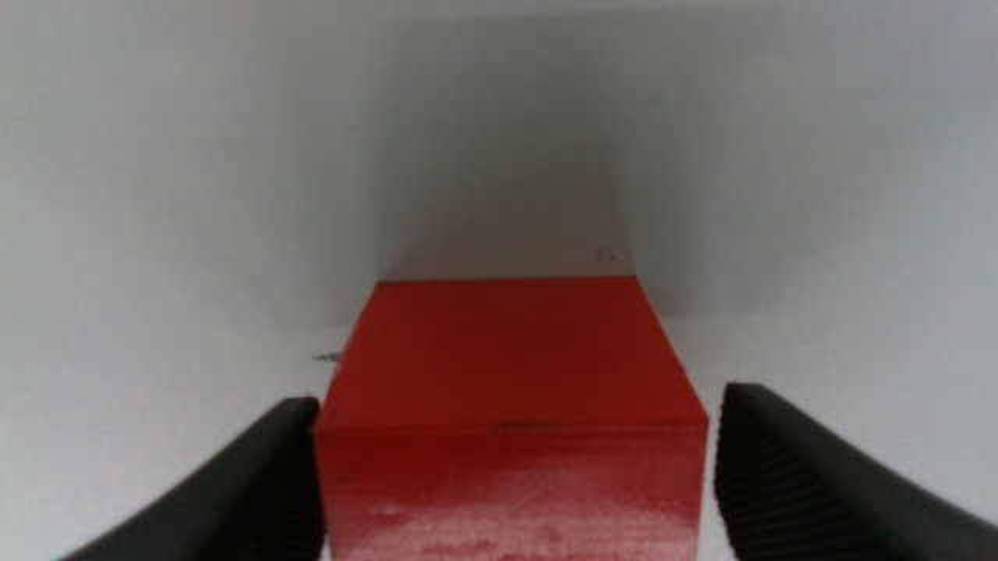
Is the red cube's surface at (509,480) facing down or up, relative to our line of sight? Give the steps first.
Normal (right, down, forward): x=0.04, y=0.35, z=-0.94
Result: down
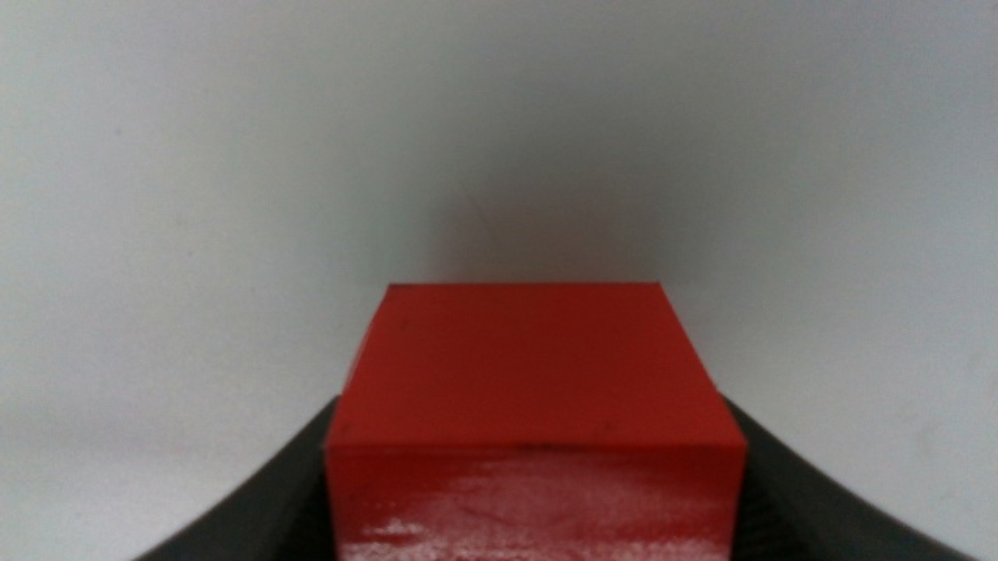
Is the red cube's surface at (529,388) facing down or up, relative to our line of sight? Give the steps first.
Normal (right, down, forward): x=0.04, y=-0.91, z=-0.41
Result: up
